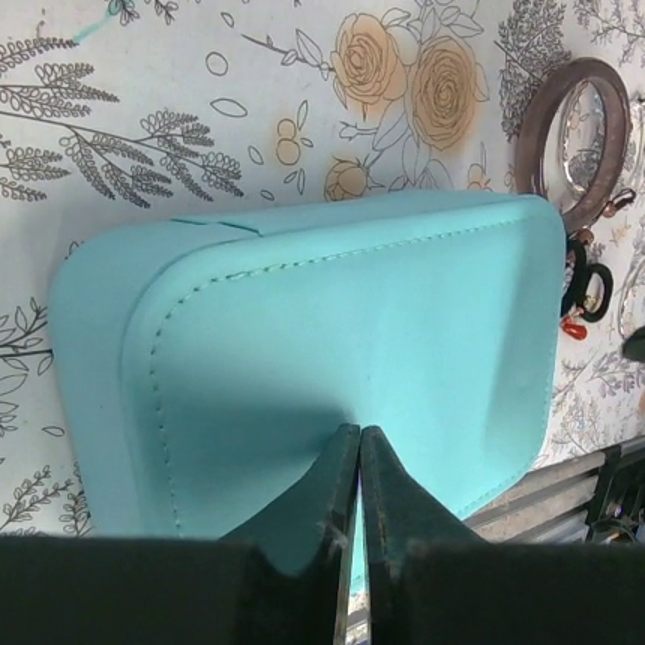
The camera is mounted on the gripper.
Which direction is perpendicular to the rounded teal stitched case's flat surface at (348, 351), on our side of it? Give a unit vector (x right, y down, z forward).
x=0.62, y=0.21, z=-0.75
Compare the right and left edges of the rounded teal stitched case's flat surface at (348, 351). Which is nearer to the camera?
Left.
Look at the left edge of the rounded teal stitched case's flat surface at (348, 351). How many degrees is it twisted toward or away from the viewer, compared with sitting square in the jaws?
Toward by 42 degrees.
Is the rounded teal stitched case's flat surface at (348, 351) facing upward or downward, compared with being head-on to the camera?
Down.
